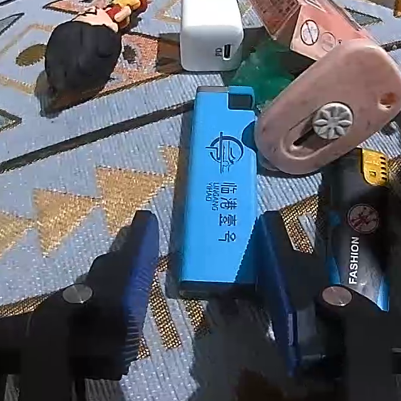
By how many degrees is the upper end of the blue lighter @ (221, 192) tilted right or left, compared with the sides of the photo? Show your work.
Ends: upper (225, 85); lower (216, 299)
Result: right by 3°
